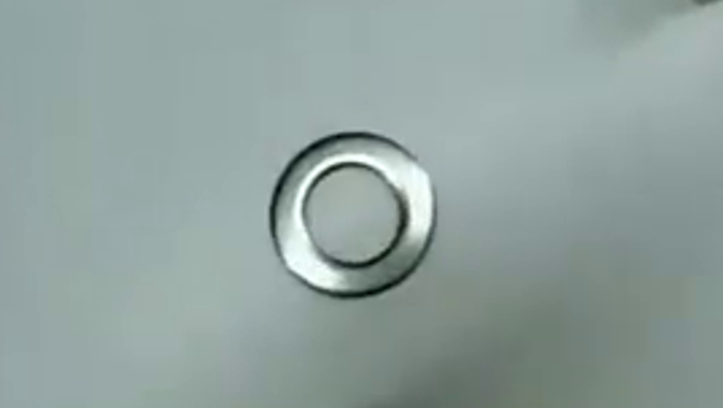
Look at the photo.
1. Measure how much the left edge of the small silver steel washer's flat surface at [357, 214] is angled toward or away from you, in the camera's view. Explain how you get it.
Normal (right, down, forward): (-0.07, -0.13, -0.99)
Result: Away by 4 degrees.
